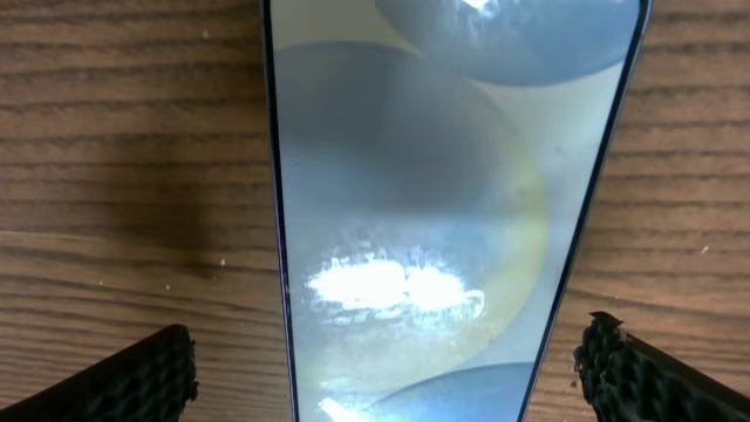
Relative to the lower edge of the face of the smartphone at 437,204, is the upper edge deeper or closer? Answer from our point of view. Closer.
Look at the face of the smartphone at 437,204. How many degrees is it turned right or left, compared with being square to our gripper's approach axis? 0°.
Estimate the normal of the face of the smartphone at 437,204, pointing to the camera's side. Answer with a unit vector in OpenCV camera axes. x=-0.01, y=0.43, z=-0.90
